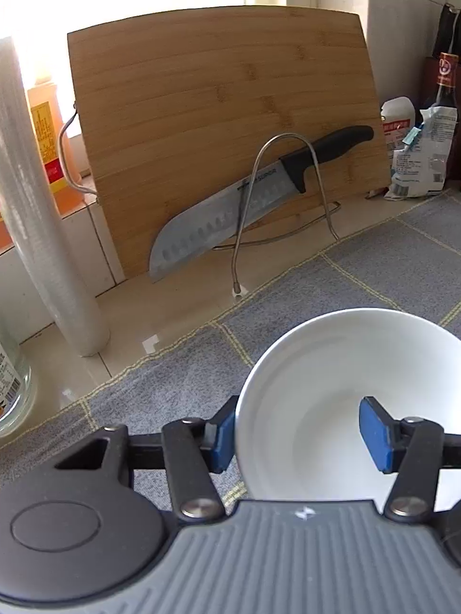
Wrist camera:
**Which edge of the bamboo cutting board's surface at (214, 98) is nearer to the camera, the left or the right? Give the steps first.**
Normal (right, down, forward): (0.40, 0.25, -0.88)
Result: Left

